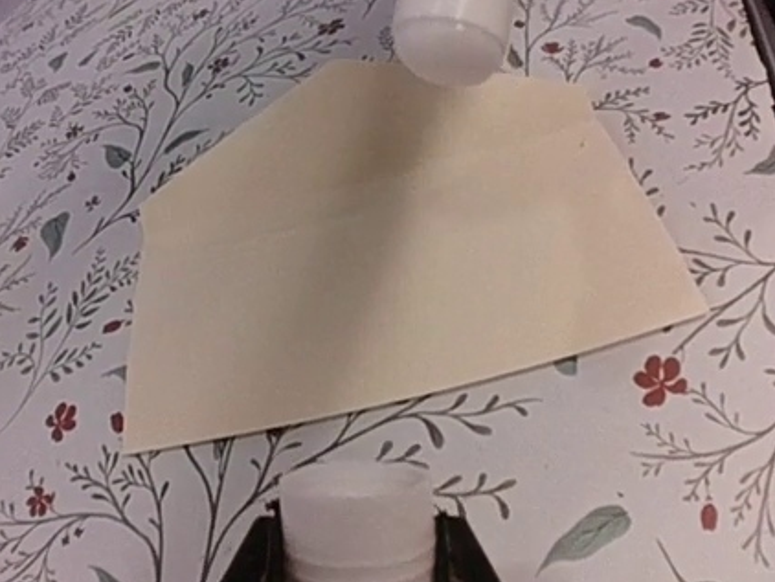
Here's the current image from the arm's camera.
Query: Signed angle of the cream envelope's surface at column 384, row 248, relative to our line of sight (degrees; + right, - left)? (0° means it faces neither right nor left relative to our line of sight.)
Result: -15
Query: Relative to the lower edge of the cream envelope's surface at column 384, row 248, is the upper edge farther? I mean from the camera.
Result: Yes
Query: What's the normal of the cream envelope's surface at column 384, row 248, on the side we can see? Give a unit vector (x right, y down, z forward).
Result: (-0.20, -0.58, -0.79)
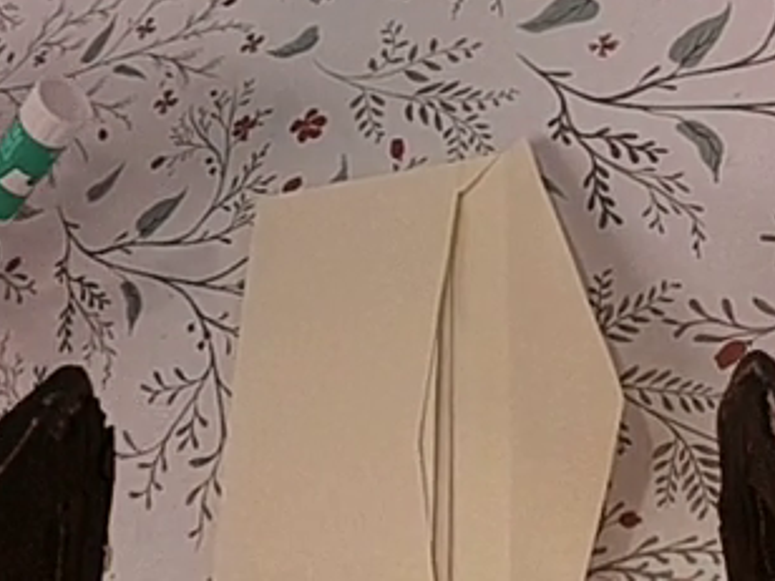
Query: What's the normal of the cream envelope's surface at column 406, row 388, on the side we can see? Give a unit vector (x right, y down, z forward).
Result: (-0.42, -0.33, -0.84)
